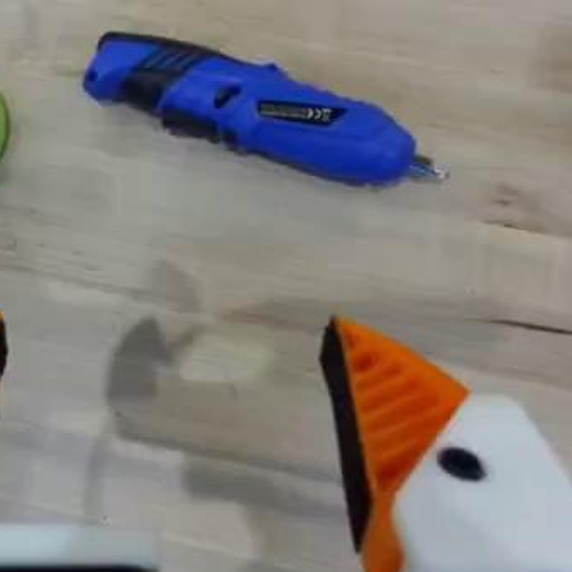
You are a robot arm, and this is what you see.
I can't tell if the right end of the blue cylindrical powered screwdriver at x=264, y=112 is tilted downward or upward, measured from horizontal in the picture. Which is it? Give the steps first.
Ends: right x=446, y=174; left x=89, y=53
Result: downward
